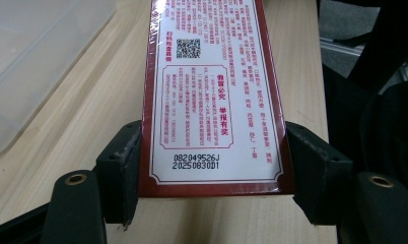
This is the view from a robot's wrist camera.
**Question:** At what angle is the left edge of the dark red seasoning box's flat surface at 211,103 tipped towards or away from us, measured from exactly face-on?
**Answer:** towards us by 5°

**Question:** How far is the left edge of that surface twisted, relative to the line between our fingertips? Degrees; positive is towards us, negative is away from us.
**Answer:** 0

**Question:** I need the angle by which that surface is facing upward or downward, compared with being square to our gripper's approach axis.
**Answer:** upward by 38°

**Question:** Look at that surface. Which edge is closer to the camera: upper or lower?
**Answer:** the lower edge

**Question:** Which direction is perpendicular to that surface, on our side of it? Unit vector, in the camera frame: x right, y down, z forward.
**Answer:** (0.05, -0.34, -0.94)

